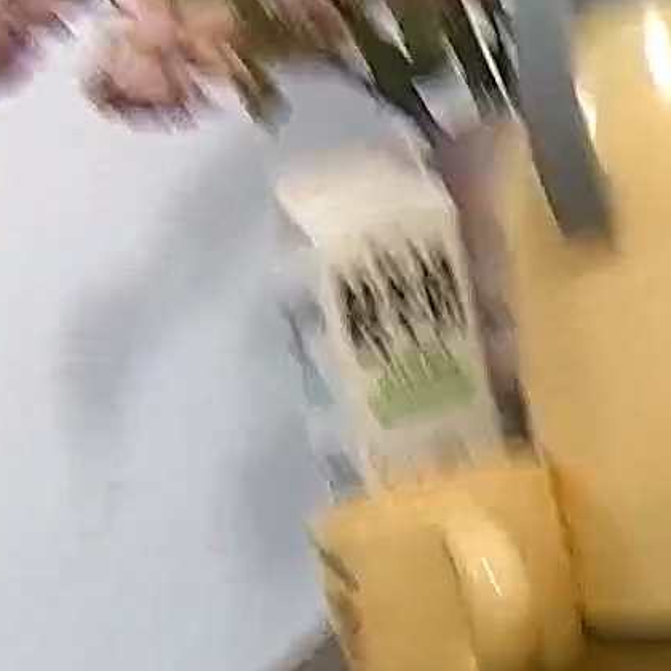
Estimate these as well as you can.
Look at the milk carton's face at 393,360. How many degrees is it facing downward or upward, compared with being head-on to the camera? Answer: Upward by 5 degrees
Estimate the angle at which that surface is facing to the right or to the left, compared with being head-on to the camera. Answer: To the right by 19 degrees
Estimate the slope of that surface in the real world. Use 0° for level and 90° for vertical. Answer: 88 degrees
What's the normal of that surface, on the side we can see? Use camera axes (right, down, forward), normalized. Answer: x=0.28, y=-0.10, z=-0.95
